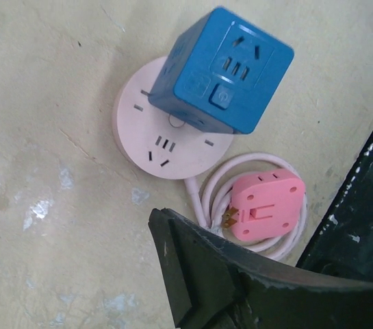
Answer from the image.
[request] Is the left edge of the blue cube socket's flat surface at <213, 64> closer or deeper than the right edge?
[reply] closer
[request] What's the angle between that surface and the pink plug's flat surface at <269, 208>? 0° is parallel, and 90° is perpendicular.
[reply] 21 deg
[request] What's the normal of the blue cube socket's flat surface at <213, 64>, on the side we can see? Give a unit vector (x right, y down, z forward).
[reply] x=0.35, y=0.14, z=-0.93
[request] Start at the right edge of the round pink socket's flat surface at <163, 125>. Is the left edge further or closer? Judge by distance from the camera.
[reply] closer
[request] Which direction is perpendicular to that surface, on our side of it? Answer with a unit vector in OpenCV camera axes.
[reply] x=0.36, y=0.14, z=-0.92
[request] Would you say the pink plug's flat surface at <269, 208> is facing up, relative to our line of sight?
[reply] no
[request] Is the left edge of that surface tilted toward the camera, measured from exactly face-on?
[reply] yes
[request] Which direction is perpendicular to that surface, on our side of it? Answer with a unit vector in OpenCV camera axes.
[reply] x=0.31, y=0.49, z=-0.82
